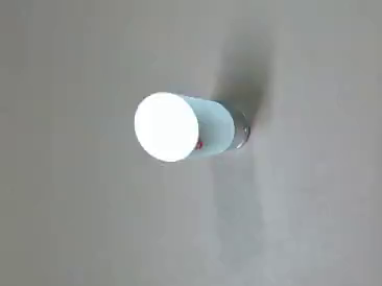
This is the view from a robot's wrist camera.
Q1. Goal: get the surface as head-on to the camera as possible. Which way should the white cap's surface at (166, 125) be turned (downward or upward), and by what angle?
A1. Turn it up by 1°

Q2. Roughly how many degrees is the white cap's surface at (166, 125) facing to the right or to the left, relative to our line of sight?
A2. Left by 25°

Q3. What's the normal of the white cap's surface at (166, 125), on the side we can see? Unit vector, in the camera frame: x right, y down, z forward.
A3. [-0.38, 0.05, -0.92]

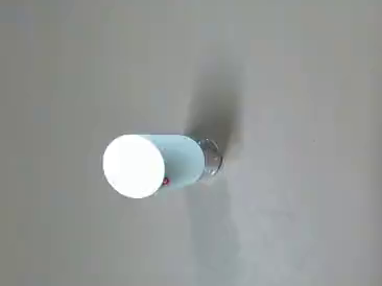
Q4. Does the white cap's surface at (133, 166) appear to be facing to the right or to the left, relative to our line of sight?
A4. Left

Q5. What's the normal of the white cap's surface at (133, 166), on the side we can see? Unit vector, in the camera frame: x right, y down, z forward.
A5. [-0.36, 0.01, -0.93]

